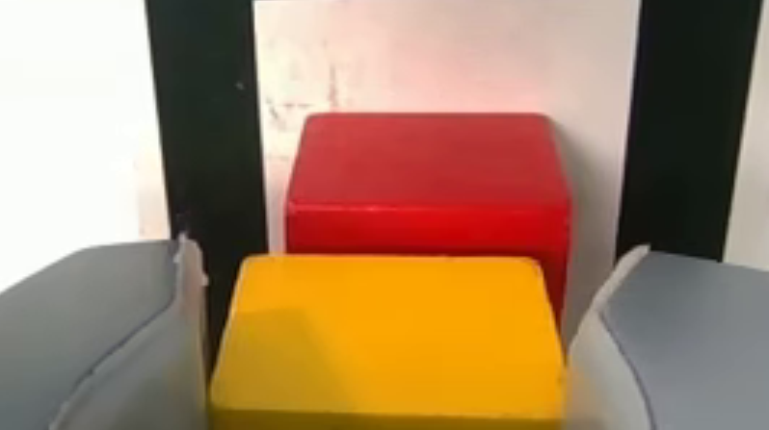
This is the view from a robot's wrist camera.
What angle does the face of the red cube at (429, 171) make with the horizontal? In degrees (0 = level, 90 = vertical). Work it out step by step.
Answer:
Normal (right, down, forward): [0.01, -0.90, -0.43]
Up: [-0.01, 0.40, -0.92]
Result: 88 degrees
